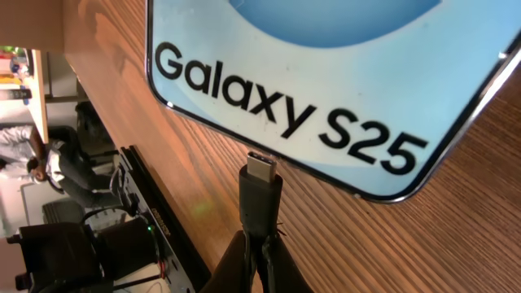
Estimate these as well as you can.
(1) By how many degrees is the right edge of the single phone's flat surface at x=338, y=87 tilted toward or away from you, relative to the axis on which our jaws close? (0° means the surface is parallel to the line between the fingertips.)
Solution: Toward by 22 degrees.
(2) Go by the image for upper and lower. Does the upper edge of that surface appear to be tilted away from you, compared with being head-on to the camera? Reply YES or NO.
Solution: NO
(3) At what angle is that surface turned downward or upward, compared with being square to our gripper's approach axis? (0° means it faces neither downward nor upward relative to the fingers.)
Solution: Up by 2 degrees.
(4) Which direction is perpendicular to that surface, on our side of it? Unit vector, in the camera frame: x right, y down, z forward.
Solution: (-0.38, 0.35, -0.86)
